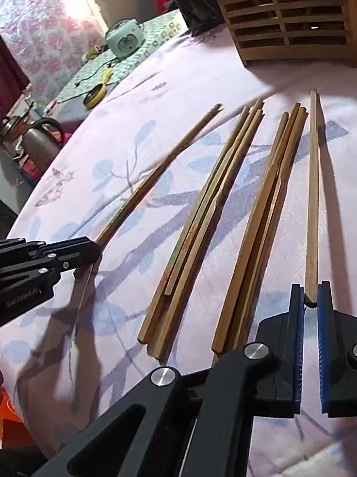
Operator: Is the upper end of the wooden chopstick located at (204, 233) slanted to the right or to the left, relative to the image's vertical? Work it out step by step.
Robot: Ends: upper (262, 110); lower (159, 360)
Result: to the right
